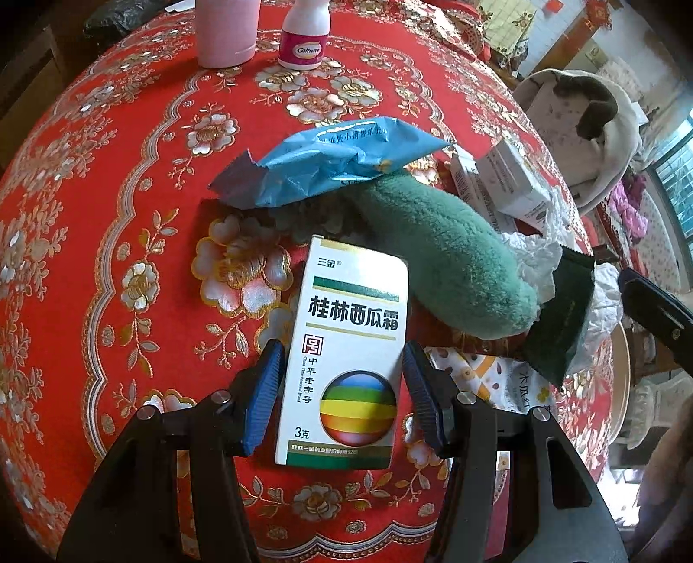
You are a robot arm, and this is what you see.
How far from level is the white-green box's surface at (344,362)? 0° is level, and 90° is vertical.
2°
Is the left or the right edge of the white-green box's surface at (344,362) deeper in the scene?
the right edge
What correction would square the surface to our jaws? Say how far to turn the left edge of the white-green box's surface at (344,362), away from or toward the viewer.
turn it away from the viewer by 11°
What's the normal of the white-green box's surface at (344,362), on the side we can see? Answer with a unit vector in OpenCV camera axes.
[0.23, -0.34, -0.91]
